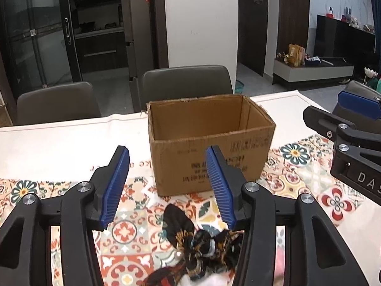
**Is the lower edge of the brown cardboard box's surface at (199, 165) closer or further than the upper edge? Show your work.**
Normal (right, down, forward): [0.19, 0.62, -0.76]
Result: further

